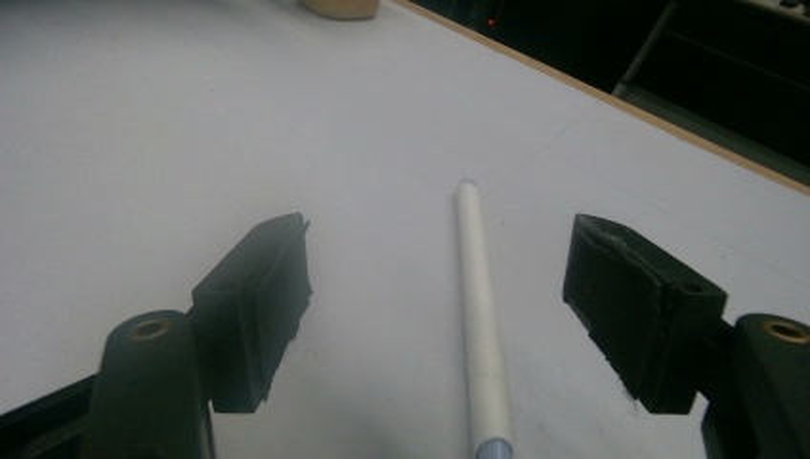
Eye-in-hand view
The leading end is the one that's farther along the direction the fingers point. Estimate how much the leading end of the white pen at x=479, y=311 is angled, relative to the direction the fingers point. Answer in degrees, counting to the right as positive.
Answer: 4
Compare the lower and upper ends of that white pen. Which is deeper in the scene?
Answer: Upper
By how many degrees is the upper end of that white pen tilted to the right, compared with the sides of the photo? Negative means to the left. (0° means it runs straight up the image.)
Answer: -6
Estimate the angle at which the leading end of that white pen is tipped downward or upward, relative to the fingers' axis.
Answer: Up by 23°
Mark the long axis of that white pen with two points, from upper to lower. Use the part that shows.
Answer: x=466, y=182 and x=493, y=458
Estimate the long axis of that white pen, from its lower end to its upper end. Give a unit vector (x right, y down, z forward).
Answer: [0.05, -0.66, 0.75]
